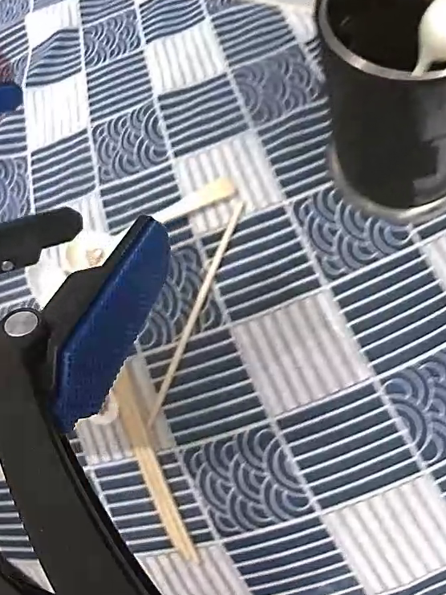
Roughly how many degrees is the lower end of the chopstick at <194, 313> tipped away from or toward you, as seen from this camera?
3° toward
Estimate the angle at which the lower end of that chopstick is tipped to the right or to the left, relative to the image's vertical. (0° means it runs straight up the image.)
22° left
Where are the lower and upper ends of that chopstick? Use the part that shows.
<149, 425> and <242, 200>
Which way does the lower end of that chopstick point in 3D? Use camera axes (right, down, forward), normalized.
[-0.38, 0.92, -0.11]
